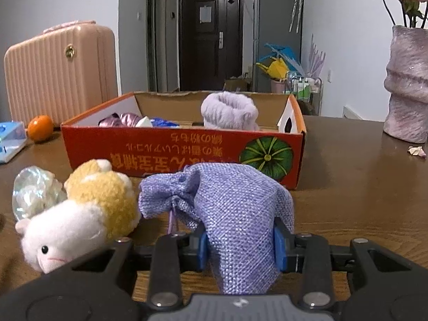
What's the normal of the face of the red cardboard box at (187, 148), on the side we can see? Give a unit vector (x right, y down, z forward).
x=-0.21, y=0.47, z=-0.86
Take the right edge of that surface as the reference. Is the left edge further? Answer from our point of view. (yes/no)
Yes.
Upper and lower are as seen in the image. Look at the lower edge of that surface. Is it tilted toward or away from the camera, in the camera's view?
Away.
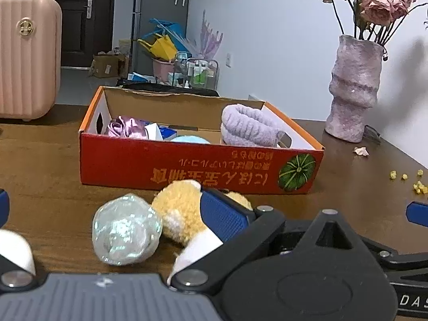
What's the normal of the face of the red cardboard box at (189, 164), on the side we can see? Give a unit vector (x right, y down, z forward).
x=0.22, y=0.51, z=-0.83
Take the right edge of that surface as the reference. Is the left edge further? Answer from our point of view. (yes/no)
No.
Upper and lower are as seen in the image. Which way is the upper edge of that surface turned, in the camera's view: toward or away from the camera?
Toward.
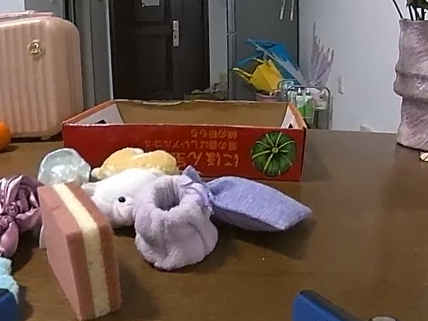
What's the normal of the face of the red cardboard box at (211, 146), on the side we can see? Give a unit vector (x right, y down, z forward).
x=-0.09, y=0.32, z=-0.94
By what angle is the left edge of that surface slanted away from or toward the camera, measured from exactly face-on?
6 deg away.
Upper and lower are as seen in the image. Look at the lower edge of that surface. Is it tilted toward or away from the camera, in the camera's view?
Away.
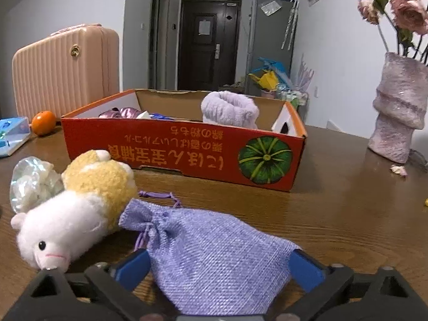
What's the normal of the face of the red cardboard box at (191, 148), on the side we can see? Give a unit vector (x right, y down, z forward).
x=-0.20, y=0.46, z=-0.86
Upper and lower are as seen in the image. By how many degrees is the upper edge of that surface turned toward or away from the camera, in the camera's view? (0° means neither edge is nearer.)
26 deg toward.
